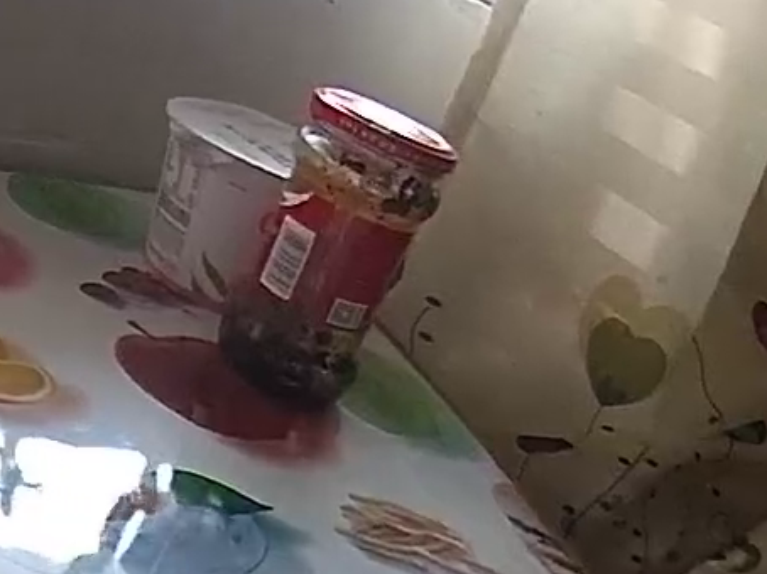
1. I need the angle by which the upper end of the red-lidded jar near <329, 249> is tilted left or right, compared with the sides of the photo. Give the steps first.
Ends: upper <393, 108>; lower <262, 390>
Result: 25° right
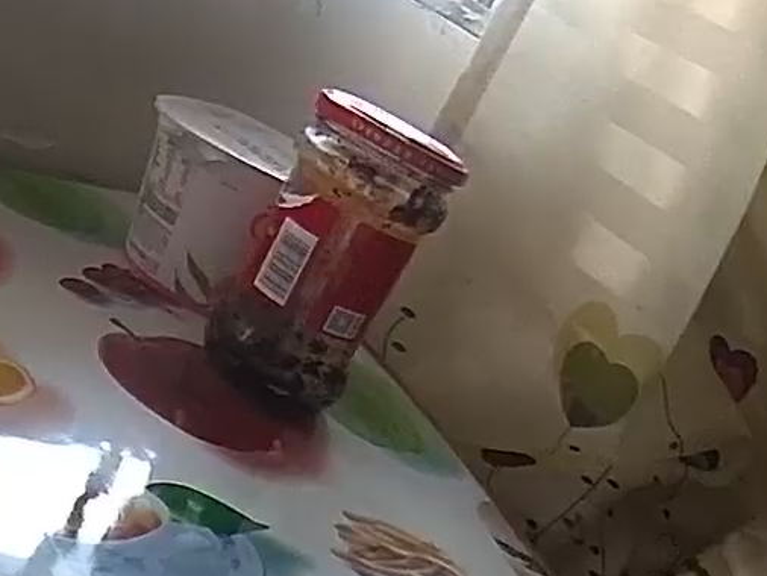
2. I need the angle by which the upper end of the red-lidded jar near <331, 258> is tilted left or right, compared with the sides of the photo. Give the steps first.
Ends: upper <409, 124>; lower <250, 393>
Result: 31° right
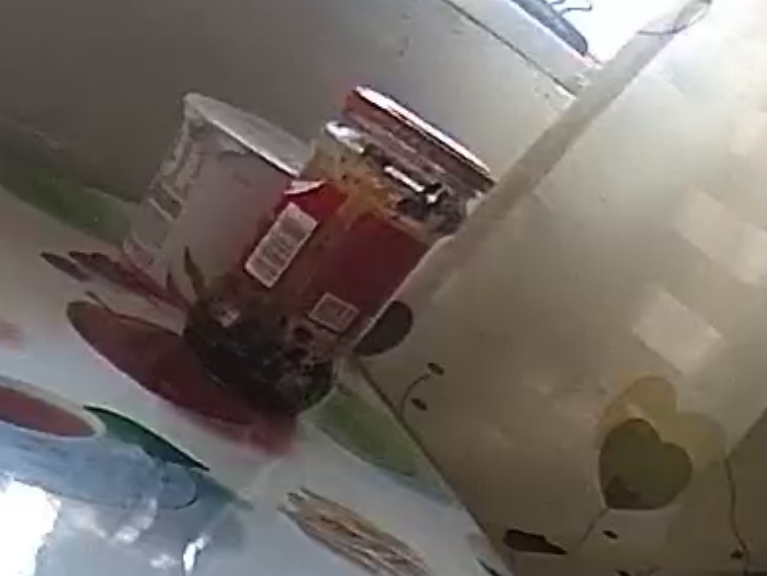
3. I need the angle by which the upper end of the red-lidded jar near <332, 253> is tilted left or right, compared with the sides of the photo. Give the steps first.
Ends: upper <429, 123>; lower <238, 388>
Result: 36° right
